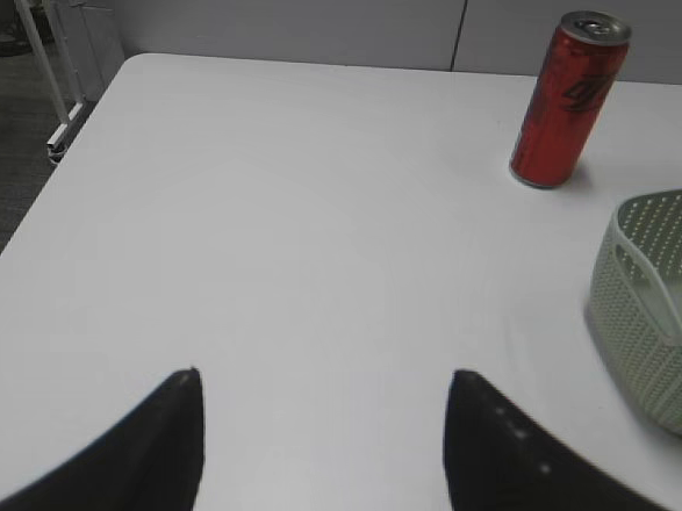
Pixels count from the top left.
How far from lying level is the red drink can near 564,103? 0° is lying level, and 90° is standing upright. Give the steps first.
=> Ends: upper 599,12; lower 532,186
Axis, lower to upper (right, down, forward): x=0.03, y=-0.65, z=-0.76
Up: x=0.05, y=-0.68, z=-0.73
Result: 87 deg
